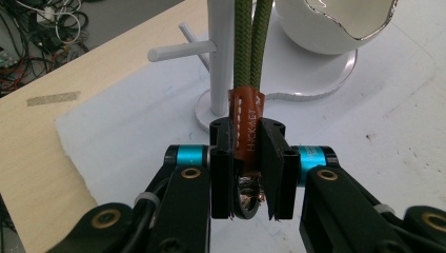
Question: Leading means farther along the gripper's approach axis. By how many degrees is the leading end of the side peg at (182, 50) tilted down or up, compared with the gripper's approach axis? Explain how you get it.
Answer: Ends: right (215, 45); left (147, 56)
Axis, left to right (right, down, forward): x=0.59, y=-0.36, z=0.72
Fingers: x=0.00, y=-0.30, z=0.95
Result: 9° up

